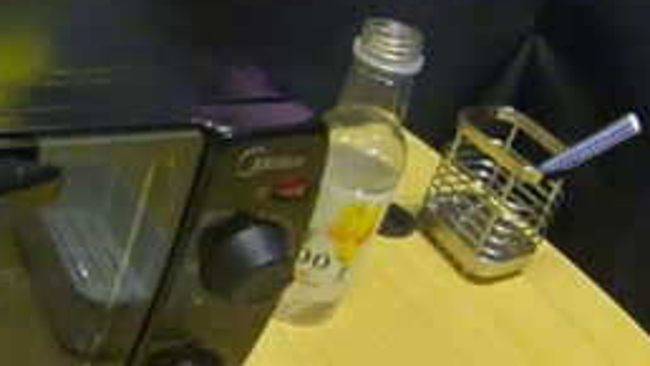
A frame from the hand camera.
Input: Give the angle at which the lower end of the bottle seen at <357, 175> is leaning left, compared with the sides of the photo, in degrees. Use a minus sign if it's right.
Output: 16
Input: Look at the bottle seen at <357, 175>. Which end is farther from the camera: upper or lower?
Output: Lower
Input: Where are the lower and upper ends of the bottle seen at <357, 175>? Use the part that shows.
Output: <303, 327> and <392, 19>
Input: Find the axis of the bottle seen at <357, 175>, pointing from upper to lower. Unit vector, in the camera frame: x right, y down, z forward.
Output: x=-0.25, y=0.94, z=0.25
